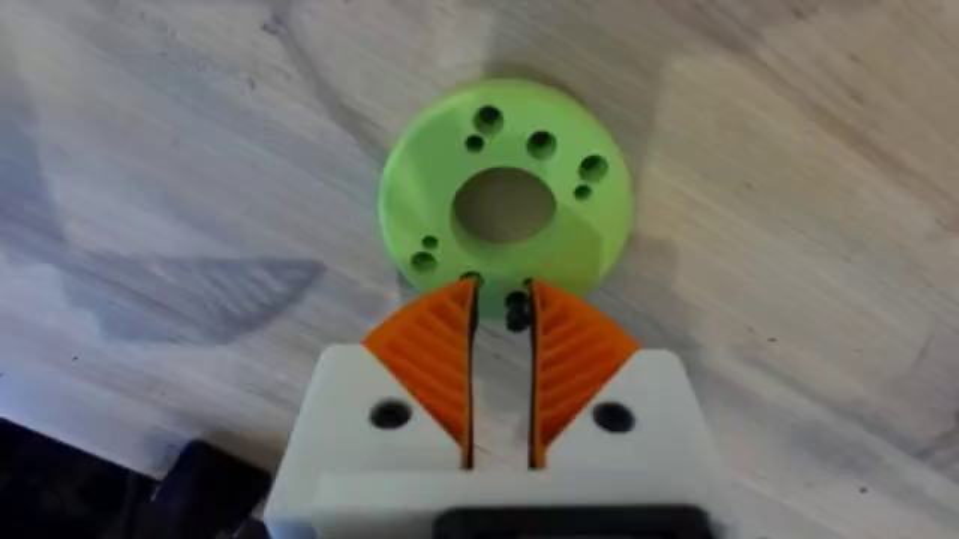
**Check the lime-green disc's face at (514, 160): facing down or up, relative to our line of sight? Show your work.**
Normal (right, down, forward): (-0.03, 0.49, -0.87)
Result: Down.

